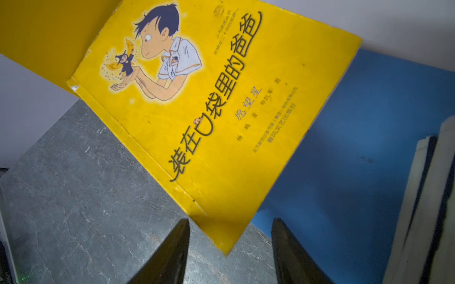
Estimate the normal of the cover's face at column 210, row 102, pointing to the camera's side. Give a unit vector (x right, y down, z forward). (-0.30, -0.19, -0.93)
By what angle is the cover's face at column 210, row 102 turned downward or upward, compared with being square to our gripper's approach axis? 39 degrees up.
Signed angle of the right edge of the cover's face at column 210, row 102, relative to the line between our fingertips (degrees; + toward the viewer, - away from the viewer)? 17
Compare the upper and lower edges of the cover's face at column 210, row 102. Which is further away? Upper.
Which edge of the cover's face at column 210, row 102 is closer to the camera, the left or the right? Right.
